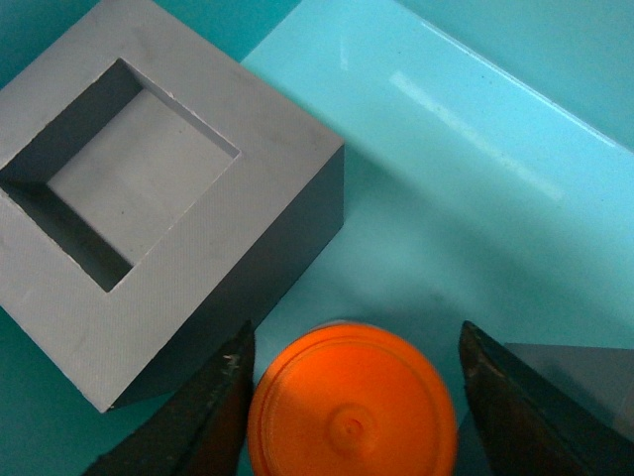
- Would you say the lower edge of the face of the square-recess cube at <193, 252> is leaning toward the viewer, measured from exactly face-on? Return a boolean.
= true
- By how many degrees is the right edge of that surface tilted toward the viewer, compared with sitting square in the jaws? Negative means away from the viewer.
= 3
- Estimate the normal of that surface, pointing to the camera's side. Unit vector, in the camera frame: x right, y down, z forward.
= [-0.04, -0.28, -0.96]
